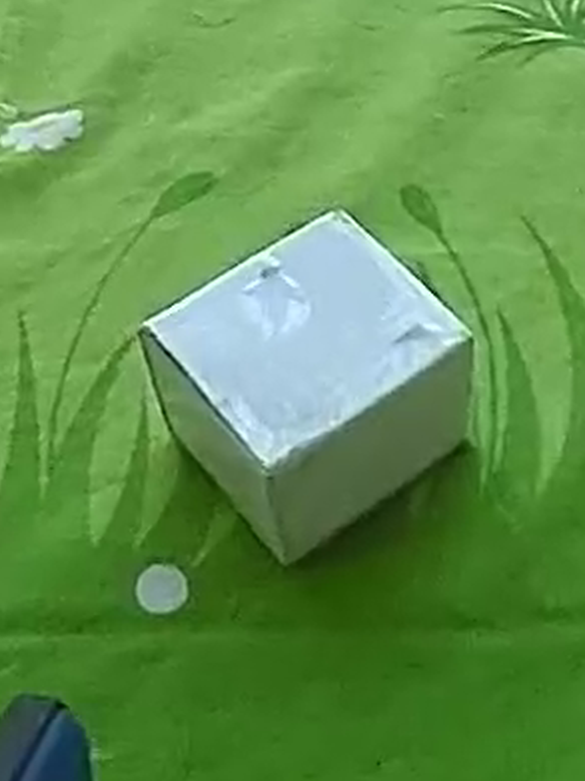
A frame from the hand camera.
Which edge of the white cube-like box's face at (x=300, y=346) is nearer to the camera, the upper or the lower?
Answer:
The lower edge.
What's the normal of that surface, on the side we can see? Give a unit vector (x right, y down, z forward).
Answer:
(-0.06, -0.56, -0.83)
